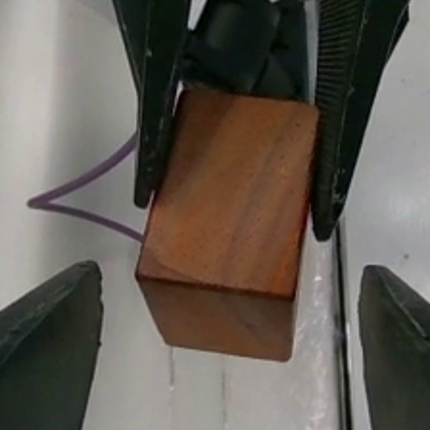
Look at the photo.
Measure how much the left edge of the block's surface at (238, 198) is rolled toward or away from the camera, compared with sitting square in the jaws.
away from the camera by 3°

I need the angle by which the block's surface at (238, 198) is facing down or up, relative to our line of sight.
up by 24°

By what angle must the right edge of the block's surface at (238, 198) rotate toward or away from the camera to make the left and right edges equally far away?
turn it away from the camera by 5°

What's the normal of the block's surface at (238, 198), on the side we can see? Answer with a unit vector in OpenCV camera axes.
x=-0.11, y=-0.38, z=-0.92

